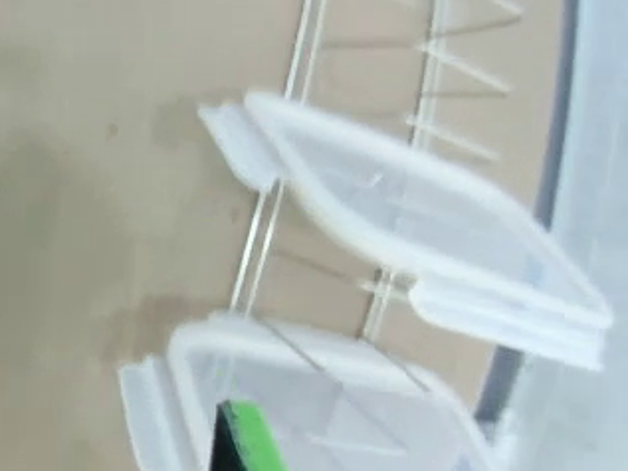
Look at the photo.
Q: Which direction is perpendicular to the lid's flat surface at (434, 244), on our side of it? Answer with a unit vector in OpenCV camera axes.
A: (0.47, -0.82, -0.33)
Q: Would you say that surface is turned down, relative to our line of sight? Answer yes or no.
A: no
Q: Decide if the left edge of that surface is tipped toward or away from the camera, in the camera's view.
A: toward
